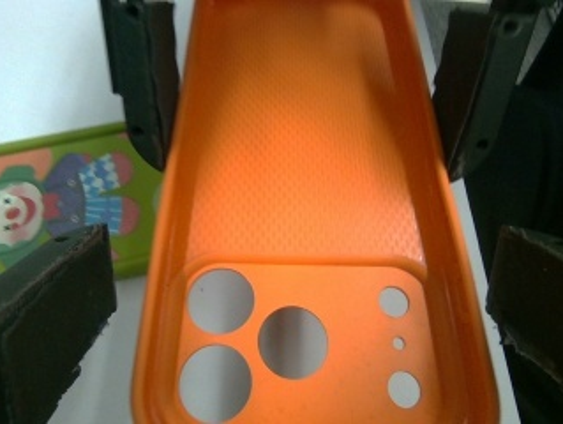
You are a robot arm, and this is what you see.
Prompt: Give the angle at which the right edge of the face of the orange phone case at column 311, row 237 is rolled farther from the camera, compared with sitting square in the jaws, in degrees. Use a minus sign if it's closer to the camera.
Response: 1

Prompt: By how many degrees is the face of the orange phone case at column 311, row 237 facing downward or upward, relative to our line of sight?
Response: 22 degrees upward

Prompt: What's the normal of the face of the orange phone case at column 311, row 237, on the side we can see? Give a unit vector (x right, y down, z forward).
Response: (0.06, -0.43, -0.90)

